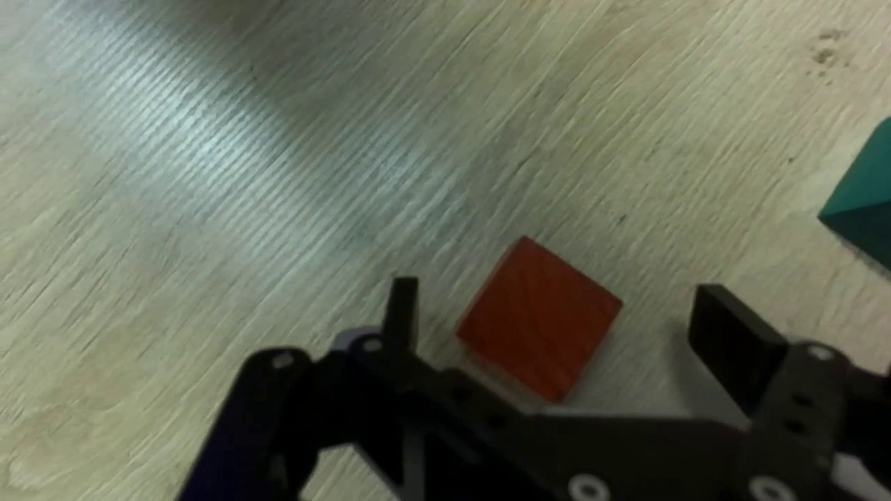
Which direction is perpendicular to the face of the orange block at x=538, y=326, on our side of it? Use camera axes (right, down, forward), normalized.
[-0.04, -0.11, -0.99]

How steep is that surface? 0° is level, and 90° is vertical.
3°.

